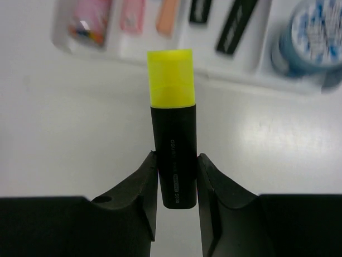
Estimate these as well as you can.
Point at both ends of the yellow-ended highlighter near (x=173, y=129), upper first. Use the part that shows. (x=169, y=50) and (x=178, y=209)
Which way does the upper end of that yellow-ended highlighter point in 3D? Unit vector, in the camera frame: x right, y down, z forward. (-0.05, -0.96, -0.27)
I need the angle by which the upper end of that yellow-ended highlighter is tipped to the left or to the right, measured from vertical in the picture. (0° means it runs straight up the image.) Left by 3°
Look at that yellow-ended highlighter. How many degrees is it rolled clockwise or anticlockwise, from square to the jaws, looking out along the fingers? Anticlockwise by 3°
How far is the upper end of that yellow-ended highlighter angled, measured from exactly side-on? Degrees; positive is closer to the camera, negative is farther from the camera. 18
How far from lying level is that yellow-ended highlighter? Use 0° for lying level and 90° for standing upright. 14°
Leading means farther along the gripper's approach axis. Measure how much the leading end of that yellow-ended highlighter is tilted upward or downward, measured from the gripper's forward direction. Up by 56°
